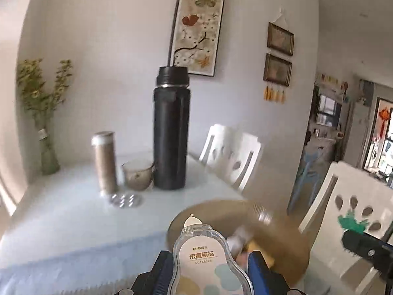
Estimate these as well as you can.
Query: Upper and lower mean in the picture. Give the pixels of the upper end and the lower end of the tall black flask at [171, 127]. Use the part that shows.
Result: [174, 66] and [170, 189]
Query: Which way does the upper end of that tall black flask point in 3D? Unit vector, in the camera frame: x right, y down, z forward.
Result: (0.05, -0.97, -0.22)
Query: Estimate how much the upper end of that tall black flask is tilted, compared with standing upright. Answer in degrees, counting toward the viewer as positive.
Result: -3
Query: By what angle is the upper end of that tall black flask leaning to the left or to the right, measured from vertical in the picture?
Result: Right by 1°.
